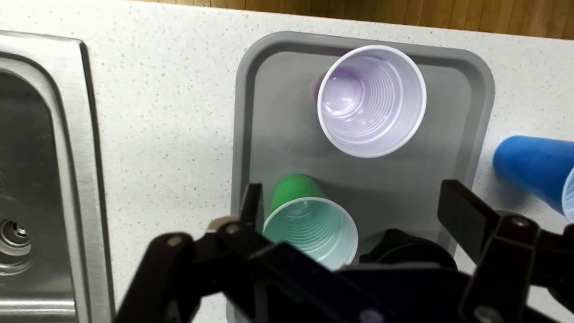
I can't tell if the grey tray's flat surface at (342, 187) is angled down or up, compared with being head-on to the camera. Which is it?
down
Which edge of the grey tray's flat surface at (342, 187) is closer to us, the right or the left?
left
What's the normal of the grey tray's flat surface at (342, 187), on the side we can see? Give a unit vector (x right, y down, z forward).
[0.09, 0.30, -0.95]
